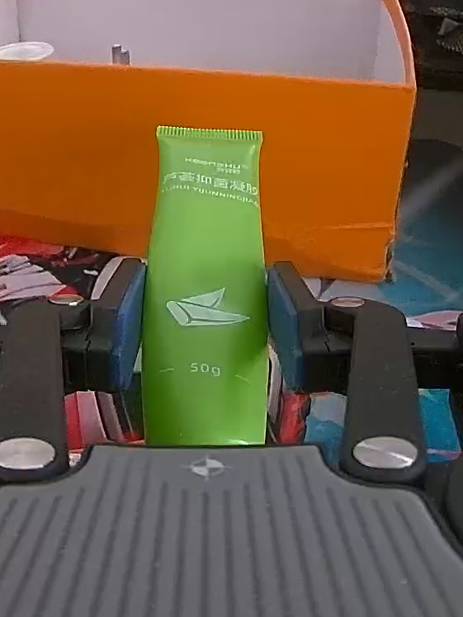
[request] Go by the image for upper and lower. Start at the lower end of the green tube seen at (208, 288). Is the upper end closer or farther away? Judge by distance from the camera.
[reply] Farther away
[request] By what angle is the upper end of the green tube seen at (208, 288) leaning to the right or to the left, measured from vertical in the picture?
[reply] 4° to the right
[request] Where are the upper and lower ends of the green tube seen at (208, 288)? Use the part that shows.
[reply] (218, 127) and (197, 448)
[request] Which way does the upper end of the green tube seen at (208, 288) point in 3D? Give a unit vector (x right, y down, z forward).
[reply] [0.03, -0.85, 0.53]
